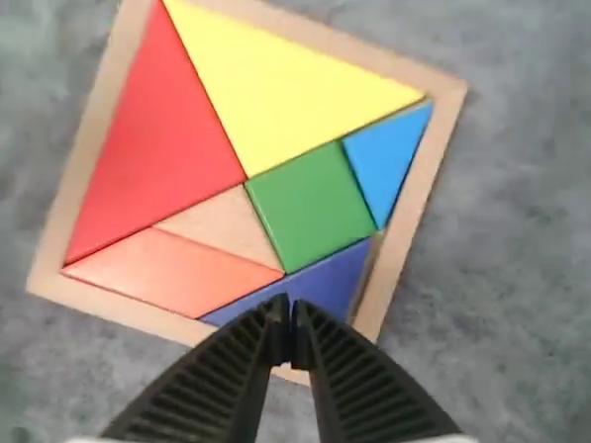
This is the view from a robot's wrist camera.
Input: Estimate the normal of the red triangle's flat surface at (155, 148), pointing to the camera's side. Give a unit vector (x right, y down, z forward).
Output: (-0.07, -0.03, -1.00)
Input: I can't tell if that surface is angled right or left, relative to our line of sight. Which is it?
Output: Left.
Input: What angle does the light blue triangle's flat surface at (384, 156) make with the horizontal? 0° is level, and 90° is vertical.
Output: 1°.
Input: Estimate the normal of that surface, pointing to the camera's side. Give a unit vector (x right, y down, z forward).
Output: (0.00, -0.01, -1.00)
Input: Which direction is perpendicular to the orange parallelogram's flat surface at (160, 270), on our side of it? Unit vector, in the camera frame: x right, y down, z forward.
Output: (-0.03, -0.04, -1.00)
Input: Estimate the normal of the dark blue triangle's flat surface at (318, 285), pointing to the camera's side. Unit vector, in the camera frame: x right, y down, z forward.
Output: (-0.02, 0.00, -1.00)
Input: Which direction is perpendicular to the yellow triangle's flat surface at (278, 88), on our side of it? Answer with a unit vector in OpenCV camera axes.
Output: (-0.02, -0.03, -1.00)
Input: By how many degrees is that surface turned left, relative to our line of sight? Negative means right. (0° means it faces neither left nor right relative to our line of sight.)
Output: 3
